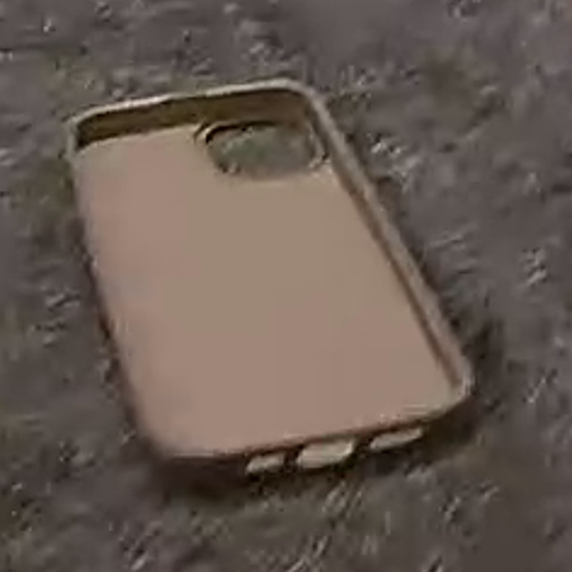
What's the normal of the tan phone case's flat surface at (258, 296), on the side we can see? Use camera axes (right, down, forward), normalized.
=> (-0.03, -0.78, -0.62)
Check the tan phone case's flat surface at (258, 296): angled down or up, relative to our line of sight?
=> up
